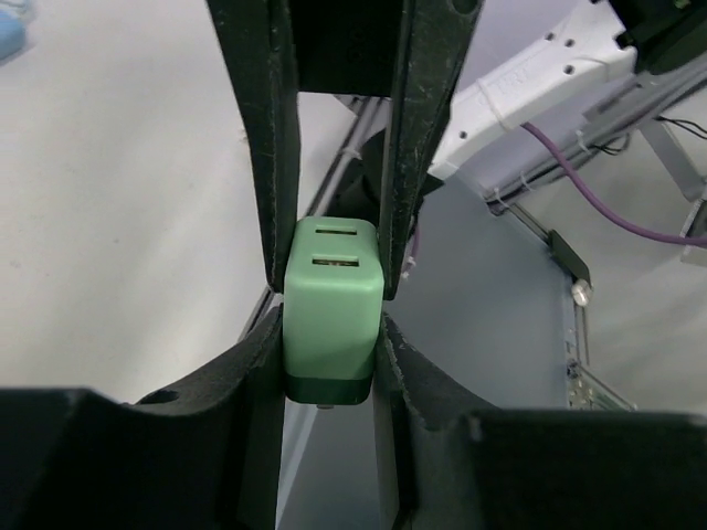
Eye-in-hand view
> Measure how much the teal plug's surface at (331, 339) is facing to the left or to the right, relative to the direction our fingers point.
0°
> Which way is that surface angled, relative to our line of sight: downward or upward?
down
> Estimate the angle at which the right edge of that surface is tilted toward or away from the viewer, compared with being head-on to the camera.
4° toward
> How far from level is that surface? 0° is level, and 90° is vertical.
63°
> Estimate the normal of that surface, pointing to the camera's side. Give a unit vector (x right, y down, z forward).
[-0.01, 0.43, -0.90]
